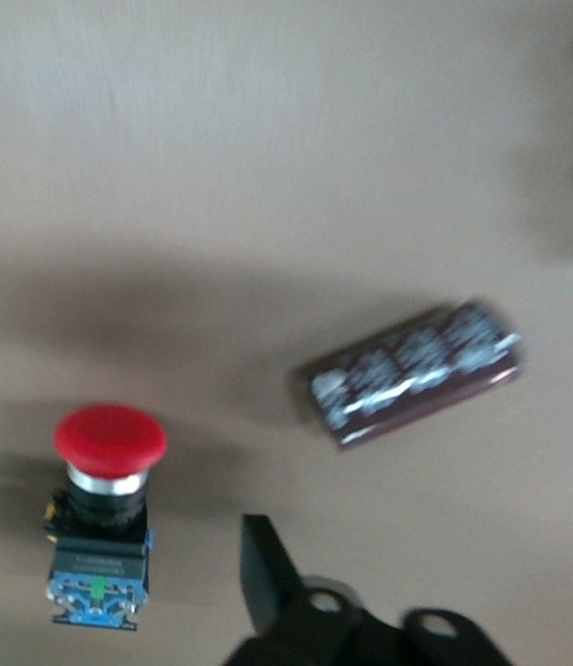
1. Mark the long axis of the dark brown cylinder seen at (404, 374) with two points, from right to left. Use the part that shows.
(514, 326) and (309, 416)
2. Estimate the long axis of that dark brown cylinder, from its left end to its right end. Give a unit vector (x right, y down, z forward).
x=0.90, y=-0.44, z=0.05
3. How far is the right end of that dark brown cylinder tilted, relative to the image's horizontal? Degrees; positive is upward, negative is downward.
24
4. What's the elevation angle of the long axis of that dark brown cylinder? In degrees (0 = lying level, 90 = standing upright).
2°.
